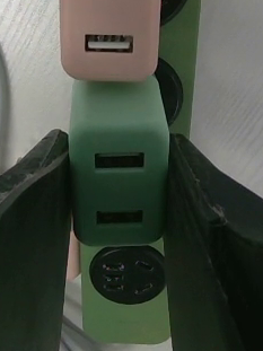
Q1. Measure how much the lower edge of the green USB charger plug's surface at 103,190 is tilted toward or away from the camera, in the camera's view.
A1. away by 35 degrees

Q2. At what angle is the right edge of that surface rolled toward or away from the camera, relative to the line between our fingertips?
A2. away by 3 degrees

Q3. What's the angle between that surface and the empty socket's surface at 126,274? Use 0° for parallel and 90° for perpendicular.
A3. 3 degrees

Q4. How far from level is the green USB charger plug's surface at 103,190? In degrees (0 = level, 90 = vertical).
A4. 4 degrees

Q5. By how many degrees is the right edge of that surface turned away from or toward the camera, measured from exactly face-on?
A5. 0 degrees

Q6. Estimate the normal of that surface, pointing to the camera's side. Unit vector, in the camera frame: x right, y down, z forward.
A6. x=0.05, y=0.54, z=-0.84

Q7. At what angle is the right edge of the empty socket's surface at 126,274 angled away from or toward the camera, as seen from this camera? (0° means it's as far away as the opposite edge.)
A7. toward by 1 degree

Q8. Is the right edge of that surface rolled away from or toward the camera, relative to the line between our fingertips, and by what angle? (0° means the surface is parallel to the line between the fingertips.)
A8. toward by 1 degree

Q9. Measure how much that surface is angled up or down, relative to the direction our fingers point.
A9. up by 29 degrees

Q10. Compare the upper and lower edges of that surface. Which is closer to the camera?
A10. upper

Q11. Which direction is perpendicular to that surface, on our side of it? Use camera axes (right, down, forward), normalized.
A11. x=0.00, y=0.55, z=-0.84

